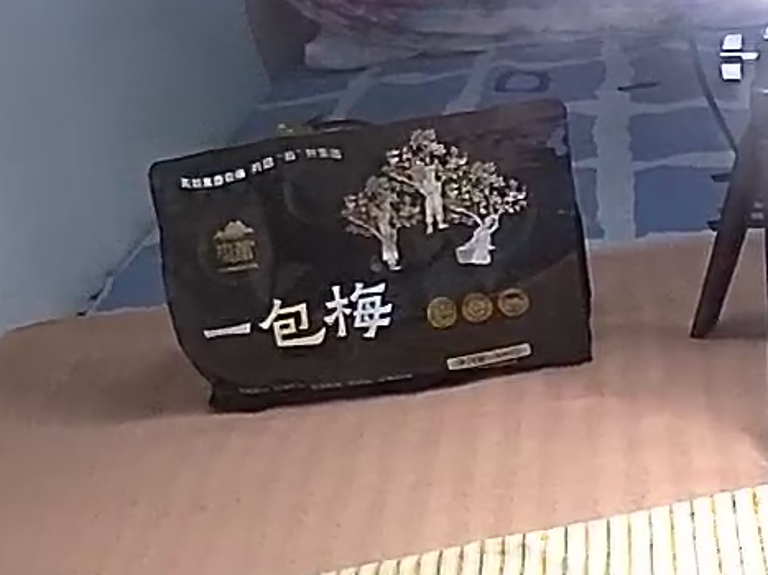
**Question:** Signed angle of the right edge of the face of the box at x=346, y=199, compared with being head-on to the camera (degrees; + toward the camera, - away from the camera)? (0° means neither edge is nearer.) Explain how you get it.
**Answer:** Normal (right, down, forward): x=-0.19, y=0.29, z=-0.94
Result: 13

